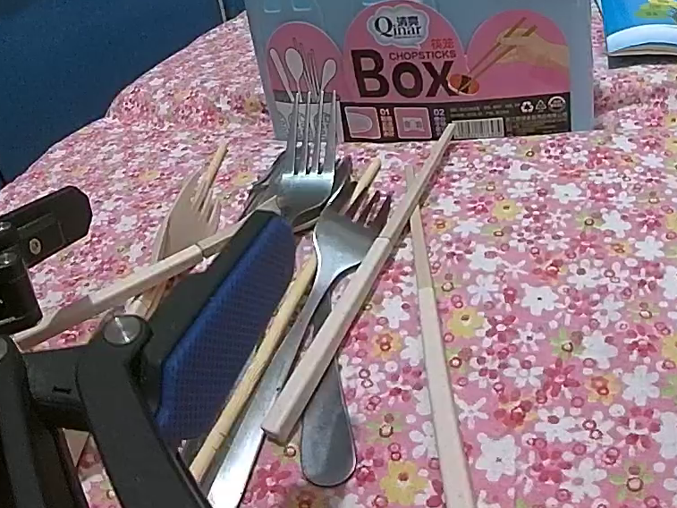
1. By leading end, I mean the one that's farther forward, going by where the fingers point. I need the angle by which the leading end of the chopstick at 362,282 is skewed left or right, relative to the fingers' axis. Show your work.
Ends: upper 456,126; lower 272,436
Axis, lower to upper (right, down, forward): x=0.46, y=-0.67, z=0.59
Fingers: x=0.29, y=-0.57, z=0.77
Result: 12° right
